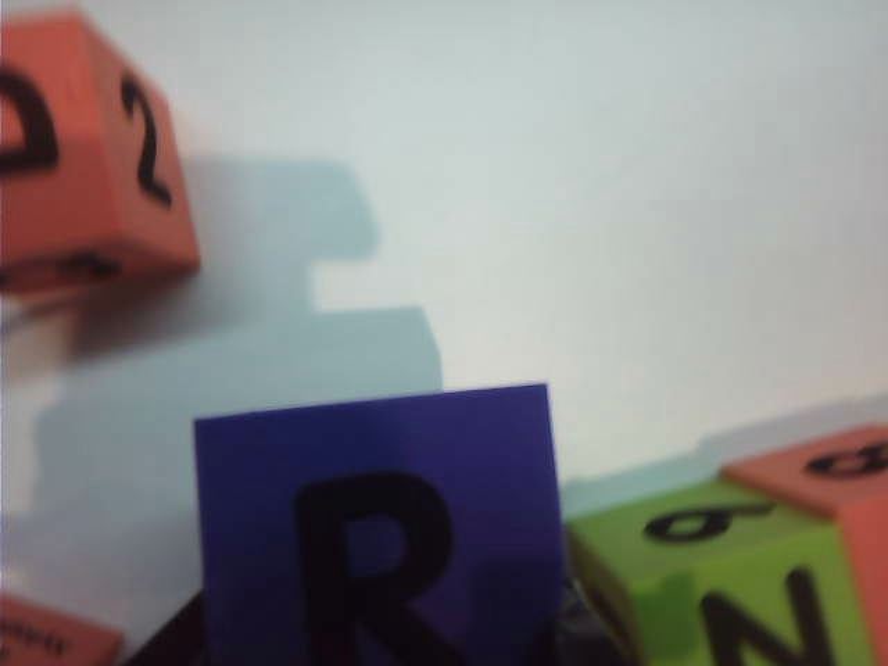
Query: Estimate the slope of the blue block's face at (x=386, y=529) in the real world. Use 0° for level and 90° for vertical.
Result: 5 degrees
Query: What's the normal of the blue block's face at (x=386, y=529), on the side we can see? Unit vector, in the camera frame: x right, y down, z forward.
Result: [0.15, -0.09, -0.98]
